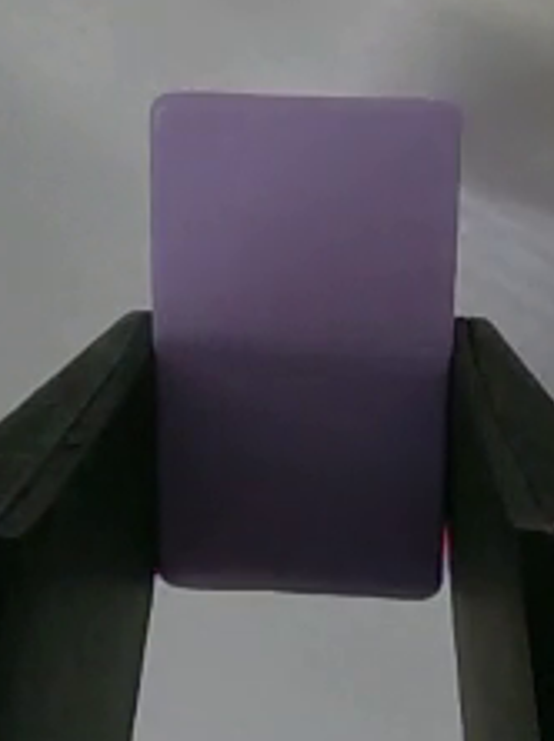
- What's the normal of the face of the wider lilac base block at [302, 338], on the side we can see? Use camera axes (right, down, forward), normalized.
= [-0.13, 0.24, -0.96]
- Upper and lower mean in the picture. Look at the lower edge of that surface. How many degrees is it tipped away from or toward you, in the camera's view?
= away by 12 deg
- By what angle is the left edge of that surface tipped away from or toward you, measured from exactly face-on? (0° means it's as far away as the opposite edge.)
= away by 7 deg
